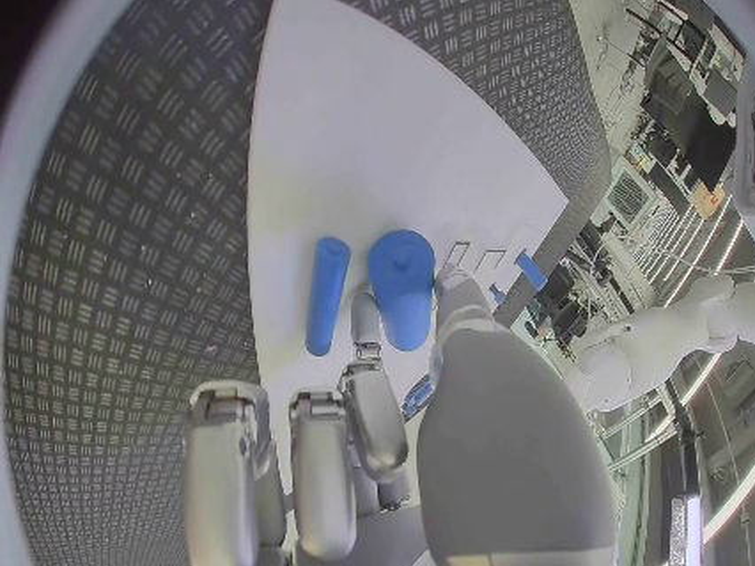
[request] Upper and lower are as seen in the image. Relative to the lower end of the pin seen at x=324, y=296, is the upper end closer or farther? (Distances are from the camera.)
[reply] closer
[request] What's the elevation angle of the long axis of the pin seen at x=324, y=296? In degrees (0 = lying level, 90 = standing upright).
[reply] 4 degrees
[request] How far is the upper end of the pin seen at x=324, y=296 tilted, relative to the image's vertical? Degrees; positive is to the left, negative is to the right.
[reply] -8
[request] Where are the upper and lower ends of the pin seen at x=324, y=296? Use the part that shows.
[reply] x=334, y=237 and x=317, y=356
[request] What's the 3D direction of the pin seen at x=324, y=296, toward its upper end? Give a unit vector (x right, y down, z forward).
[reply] (0.28, -0.81, -0.52)
